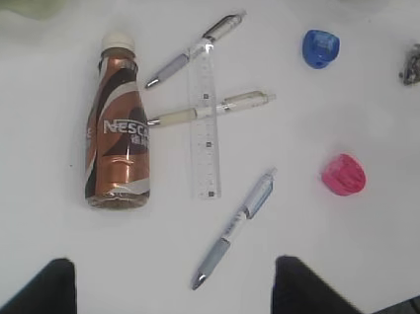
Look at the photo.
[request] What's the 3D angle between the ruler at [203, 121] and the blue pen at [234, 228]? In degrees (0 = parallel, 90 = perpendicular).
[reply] 40°.
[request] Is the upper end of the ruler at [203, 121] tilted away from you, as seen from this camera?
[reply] Yes.
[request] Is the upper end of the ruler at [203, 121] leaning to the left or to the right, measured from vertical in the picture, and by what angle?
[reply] 3° to the left.
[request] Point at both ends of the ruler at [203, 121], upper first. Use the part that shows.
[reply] [199, 40] and [208, 199]
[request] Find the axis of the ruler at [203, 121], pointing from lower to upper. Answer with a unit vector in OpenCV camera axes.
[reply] (-0.06, -0.97, 0.26)
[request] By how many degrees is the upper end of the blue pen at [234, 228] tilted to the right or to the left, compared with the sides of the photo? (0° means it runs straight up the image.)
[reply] 36° to the right.
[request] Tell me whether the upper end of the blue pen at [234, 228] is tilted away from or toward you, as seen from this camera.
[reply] Away from me.
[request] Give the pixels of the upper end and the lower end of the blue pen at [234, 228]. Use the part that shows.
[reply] [276, 170] and [192, 288]
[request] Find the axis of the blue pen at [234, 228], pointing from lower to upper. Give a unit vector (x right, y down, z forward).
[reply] (0.56, -0.71, 0.41)
